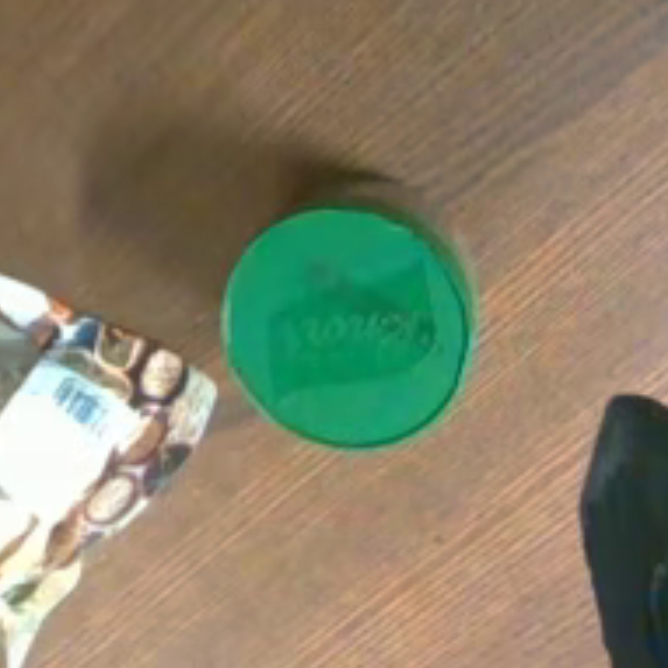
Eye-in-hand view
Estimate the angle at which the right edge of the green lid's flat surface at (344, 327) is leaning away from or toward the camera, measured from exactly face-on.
Toward by 6 degrees
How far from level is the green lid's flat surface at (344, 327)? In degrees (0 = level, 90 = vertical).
1 degree
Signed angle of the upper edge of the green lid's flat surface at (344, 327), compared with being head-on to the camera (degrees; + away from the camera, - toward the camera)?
-12
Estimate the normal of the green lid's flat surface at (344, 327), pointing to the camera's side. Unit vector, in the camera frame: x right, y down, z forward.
[-0.10, 0.21, -0.97]
